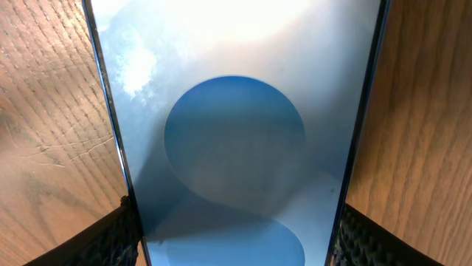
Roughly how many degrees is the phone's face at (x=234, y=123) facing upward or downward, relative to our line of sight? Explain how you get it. Normal (right, down, forward): [-0.01, 0.35, -0.94]
Result: Downward by 18 degrees
